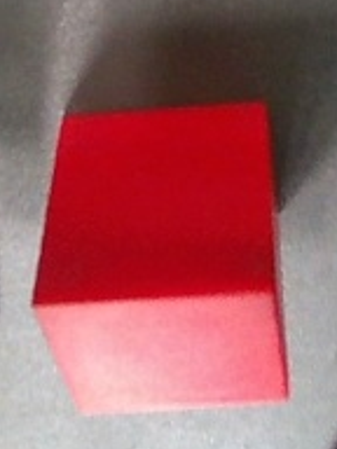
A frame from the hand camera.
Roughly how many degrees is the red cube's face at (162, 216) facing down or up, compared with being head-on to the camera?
Up by 36°
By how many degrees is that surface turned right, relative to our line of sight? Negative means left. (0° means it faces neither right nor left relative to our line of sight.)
-10
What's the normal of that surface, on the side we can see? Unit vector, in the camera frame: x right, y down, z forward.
[-0.14, -0.58, -0.81]
